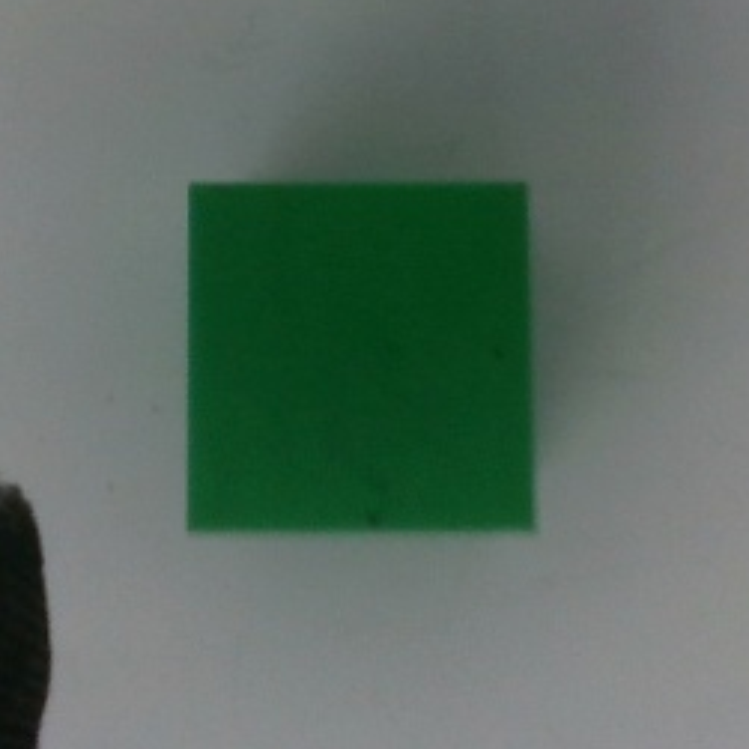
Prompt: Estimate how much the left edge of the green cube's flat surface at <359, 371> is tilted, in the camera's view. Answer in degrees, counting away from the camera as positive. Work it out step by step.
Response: Normal (right, down, forward): [0.03, -0.03, -1.00]
Result: -1

